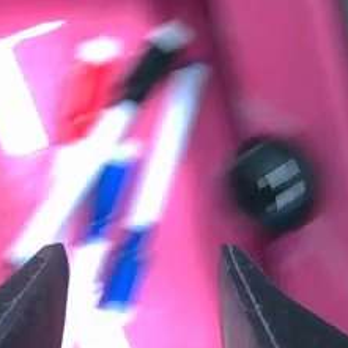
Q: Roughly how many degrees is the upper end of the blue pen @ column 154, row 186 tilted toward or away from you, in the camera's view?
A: 10° away
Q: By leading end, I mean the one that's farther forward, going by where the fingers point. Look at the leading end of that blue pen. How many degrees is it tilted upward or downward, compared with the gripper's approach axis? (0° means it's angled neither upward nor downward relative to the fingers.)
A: 29° up
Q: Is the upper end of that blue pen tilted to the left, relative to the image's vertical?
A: no
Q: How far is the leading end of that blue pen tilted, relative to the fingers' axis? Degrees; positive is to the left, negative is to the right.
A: -21
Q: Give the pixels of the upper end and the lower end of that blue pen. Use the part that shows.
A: column 195, row 61 and column 112, row 311
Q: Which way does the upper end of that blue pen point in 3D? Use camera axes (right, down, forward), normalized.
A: x=0.31, y=-0.93, z=0.19
